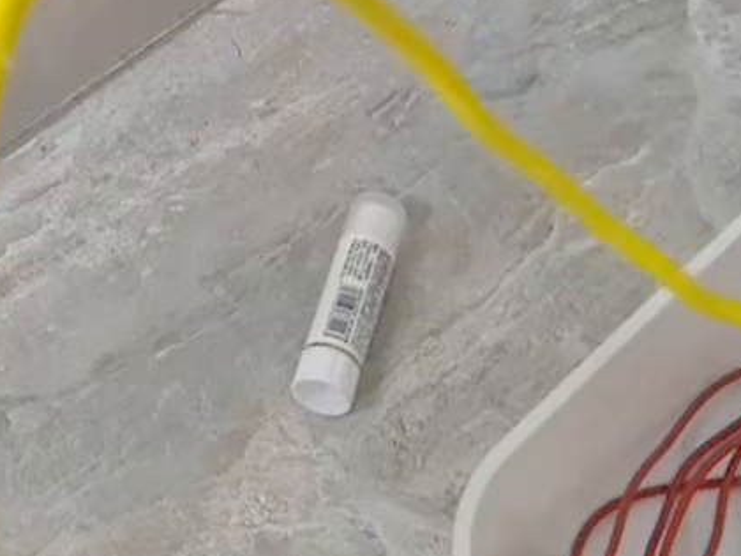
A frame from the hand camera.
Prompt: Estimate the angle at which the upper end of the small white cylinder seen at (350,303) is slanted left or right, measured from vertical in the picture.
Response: 17 degrees right.

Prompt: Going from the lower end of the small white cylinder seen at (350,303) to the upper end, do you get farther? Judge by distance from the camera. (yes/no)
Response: Yes.

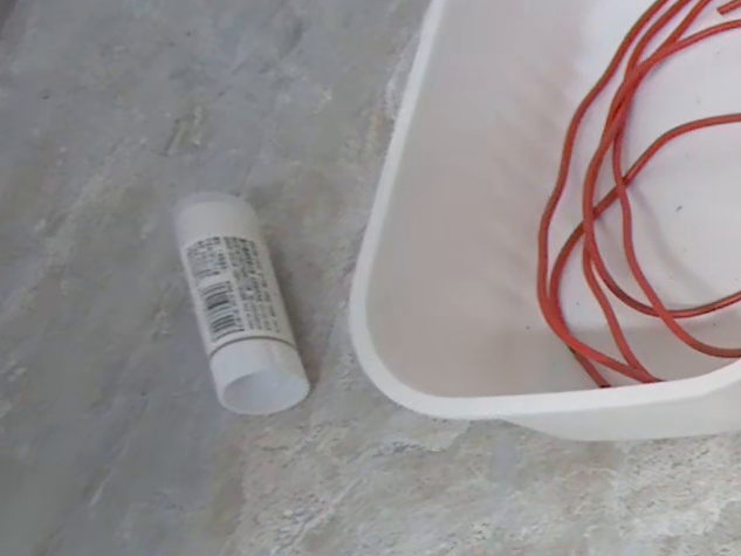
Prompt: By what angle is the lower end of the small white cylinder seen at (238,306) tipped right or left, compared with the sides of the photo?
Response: 17 degrees right.

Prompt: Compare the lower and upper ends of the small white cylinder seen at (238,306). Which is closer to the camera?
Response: The lower end.

